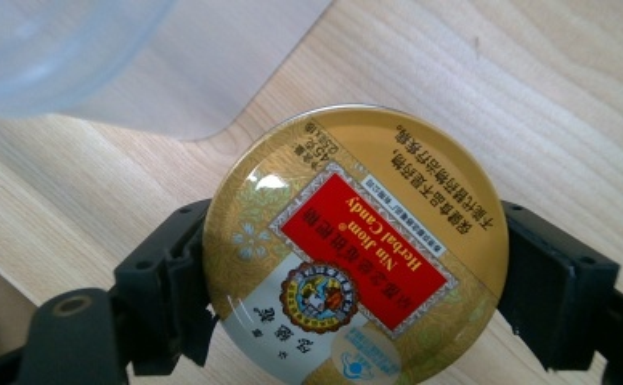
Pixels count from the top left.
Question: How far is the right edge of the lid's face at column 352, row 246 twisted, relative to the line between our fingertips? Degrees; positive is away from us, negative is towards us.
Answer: 0

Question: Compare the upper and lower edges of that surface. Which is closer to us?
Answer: Upper

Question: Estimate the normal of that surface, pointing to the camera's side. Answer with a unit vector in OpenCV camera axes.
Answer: x=-0.02, y=0.09, z=-1.00

